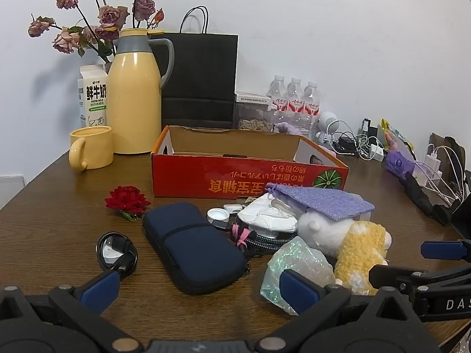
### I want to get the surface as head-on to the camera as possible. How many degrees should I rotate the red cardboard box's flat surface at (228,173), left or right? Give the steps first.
Normal (right, down, forward): (0.15, 0.42, -0.90)
Result: turn it 8° left

